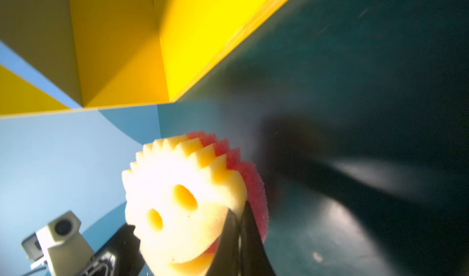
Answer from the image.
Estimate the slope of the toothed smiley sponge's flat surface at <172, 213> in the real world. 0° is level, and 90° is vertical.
28 deg
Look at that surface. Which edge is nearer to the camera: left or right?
the right edge
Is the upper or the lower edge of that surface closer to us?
the upper edge
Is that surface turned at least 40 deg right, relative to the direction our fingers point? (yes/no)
no
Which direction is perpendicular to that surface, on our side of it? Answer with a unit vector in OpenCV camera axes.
x=-0.47, y=0.16, z=-0.87
